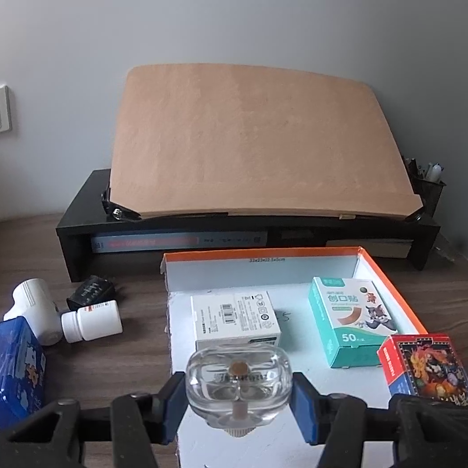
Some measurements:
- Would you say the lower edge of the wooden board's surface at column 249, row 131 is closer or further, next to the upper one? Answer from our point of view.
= closer
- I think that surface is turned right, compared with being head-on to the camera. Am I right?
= yes
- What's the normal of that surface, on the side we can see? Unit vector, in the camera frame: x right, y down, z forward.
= (0.12, -0.42, -0.90)
